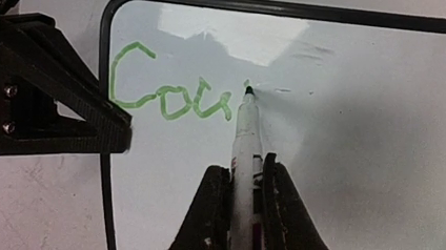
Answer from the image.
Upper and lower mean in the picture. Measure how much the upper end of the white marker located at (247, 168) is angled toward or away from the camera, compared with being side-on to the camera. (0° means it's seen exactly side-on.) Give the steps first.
Ends: upper (249, 86); lower (244, 249)
Axis, lower to upper (right, down, forward): x=0.08, y=-0.48, z=0.88
Result: 59° away
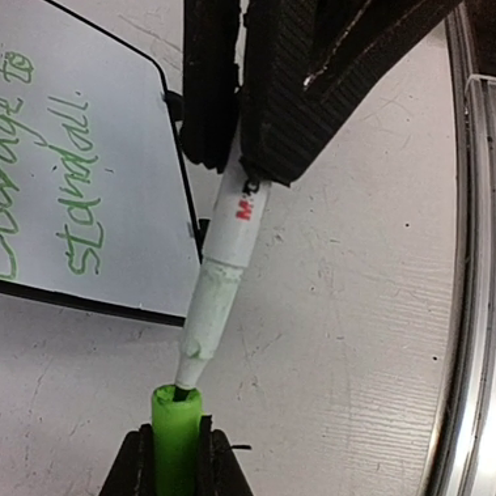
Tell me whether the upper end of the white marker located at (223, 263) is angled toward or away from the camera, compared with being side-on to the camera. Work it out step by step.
Ends: upper (256, 136); lower (186, 390)
Axis, lower to upper (right, down, forward): x=0.26, y=-0.95, z=-0.18
Result: toward
